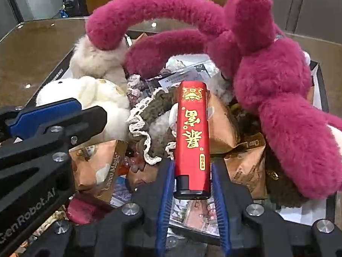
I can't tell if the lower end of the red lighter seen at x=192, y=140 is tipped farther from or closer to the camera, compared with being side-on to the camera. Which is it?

closer to the camera

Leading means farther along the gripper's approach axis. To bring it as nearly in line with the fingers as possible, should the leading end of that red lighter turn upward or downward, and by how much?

turn it 40 degrees downward

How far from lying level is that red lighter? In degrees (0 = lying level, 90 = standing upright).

5 degrees

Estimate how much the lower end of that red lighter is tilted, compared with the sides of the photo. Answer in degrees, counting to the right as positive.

0

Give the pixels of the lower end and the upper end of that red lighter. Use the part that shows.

x=192, y=199 and x=192, y=80

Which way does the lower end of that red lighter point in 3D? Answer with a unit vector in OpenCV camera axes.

x=-0.05, y=0.87, z=-0.48

